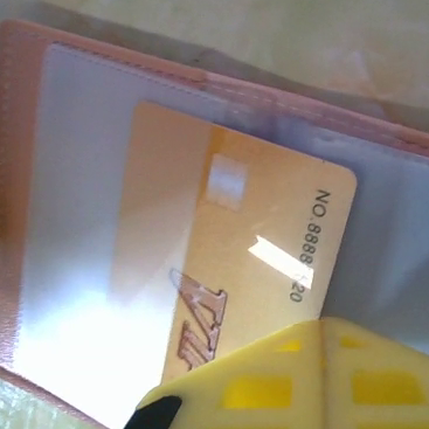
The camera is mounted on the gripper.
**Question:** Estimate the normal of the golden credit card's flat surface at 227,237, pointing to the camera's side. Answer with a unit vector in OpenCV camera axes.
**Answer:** [-0.47, 0.22, -0.85]

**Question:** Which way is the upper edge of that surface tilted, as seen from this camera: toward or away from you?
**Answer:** Toward.

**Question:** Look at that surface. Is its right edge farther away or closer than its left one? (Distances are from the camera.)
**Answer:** Closer.

